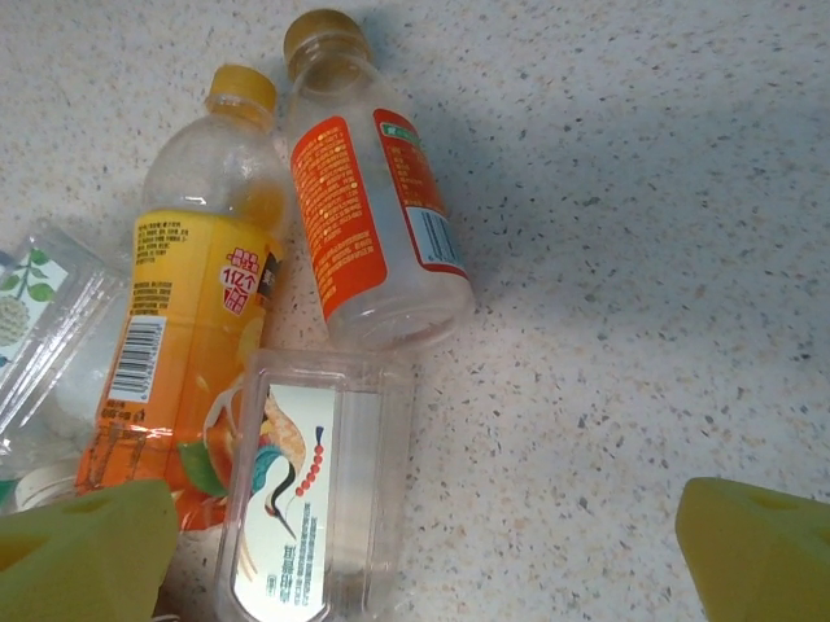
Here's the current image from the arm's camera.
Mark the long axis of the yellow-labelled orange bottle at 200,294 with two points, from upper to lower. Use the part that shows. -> 253,69 and 148,527
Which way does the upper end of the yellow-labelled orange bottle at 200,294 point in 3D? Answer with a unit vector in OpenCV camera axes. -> [0.10, -0.95, 0.28]
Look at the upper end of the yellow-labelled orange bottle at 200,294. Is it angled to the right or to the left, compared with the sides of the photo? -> right
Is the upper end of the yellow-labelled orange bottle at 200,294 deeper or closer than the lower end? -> deeper
